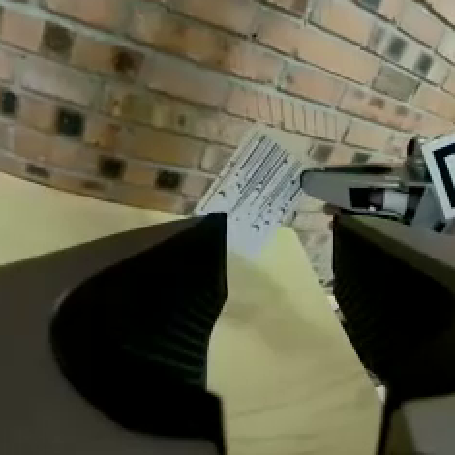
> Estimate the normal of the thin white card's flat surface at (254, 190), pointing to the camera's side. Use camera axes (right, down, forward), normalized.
(-0.37, 0.36, -0.86)
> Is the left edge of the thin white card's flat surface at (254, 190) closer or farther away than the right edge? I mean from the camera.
Farther away.
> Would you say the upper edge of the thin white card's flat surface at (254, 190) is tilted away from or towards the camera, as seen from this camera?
Towards.
